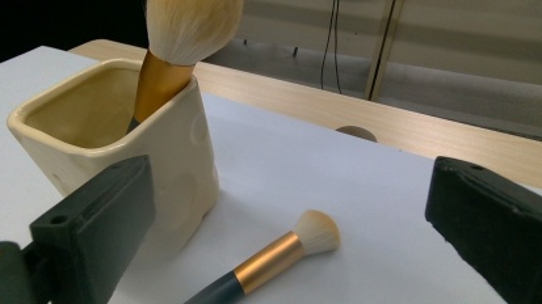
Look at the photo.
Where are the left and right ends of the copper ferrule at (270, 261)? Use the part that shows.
(239, 282) and (299, 241)
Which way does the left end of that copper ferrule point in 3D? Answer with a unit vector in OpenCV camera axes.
x=-0.83, y=0.46, z=-0.31
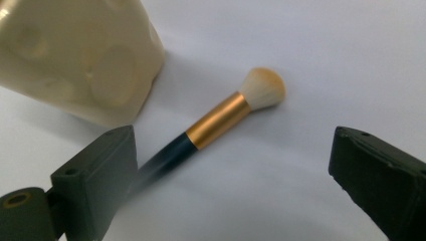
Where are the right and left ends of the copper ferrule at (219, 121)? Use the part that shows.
(246, 100) and (192, 142)
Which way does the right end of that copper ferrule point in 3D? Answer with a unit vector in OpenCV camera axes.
x=0.79, y=-0.61, z=-0.03
